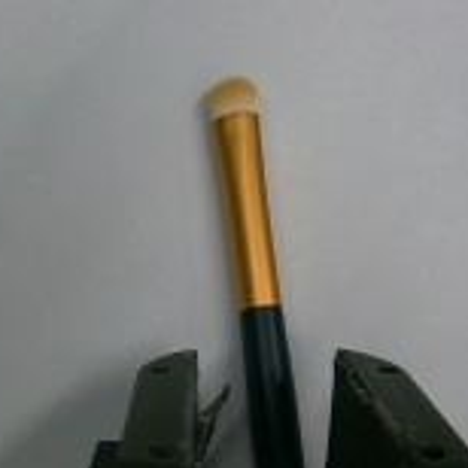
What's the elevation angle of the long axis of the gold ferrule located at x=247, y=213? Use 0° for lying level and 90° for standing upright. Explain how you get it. Ends: upper x=234, y=113; lower x=259, y=307
Axis, lower to upper (right, down, forward): [-0.13, -0.95, 0.27]
Up: [0.15, -0.30, -0.94]
Result: 1 degree
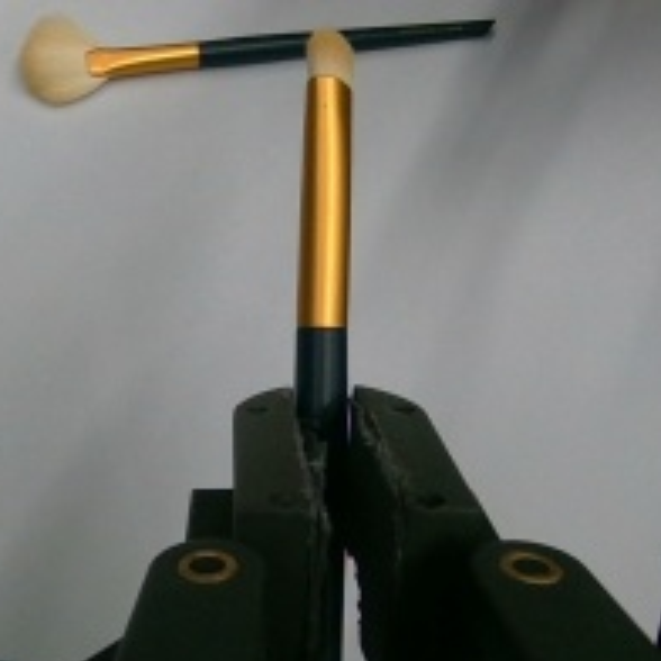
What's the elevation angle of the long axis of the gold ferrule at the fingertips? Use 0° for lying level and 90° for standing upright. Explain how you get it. Ends: upper x=330, y=75; lower x=320, y=325
Axis, lower to upper (right, down, forward): [0.04, -1.00, 0.09]
Up: [0.21, -0.42, -0.88]
Result: 20 degrees
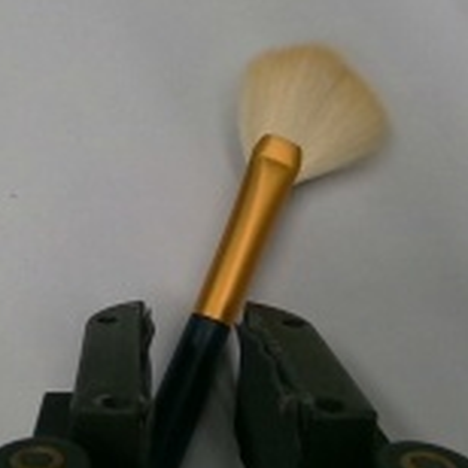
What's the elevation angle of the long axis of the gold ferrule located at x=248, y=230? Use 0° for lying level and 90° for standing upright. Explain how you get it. Ends: upper x=284, y=139; lower x=213, y=318
Axis, lower to upper (right, down, forward): [0.35, -0.90, 0.26]
Up: [0.08, -0.34, -0.94]
Result: 5 degrees
